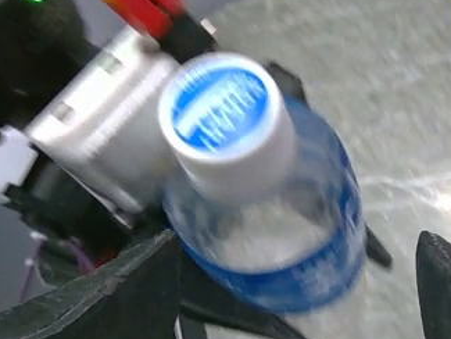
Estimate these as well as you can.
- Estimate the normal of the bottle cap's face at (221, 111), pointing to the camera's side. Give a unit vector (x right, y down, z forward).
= (-0.20, -0.39, -0.90)
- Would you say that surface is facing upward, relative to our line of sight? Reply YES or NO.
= YES
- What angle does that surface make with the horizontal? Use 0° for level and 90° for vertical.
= 16 degrees
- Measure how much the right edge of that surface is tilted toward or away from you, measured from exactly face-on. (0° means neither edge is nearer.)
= Toward by 13 degrees
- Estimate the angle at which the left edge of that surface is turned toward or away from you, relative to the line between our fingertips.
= Away by 2 degrees
